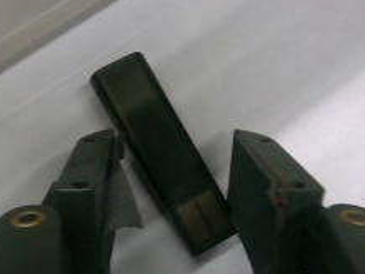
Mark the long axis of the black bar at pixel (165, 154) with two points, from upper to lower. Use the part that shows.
(112, 62) and (217, 244)

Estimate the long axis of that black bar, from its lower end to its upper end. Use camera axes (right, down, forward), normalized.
[-0.50, -0.85, 0.15]

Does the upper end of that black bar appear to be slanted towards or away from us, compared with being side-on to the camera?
Away

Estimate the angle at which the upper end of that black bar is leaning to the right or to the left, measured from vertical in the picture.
Left by 30°

